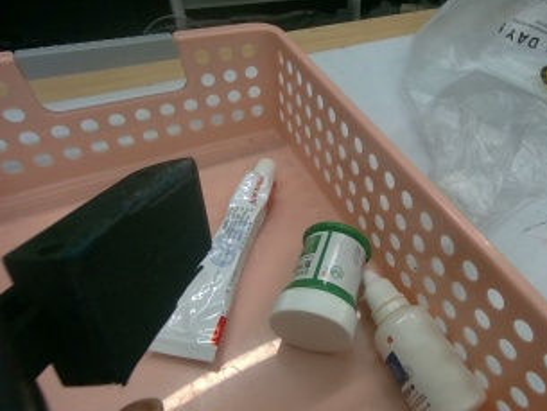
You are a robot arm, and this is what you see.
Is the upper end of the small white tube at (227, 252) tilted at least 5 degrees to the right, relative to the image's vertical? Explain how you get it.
Ends: upper (268, 159); lower (181, 358)
Result: yes
